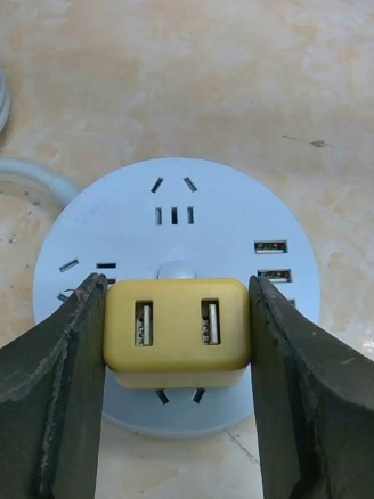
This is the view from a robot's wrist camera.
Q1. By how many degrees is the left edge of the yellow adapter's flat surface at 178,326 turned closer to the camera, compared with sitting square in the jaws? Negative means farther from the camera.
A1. 0

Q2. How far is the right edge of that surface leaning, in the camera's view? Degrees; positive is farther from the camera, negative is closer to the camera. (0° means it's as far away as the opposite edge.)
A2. 0

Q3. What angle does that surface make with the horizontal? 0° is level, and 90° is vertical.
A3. 2 degrees

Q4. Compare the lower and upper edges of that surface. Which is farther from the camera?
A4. Upper

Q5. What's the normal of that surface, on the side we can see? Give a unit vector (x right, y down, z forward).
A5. x=0.02, y=-0.37, z=-0.93

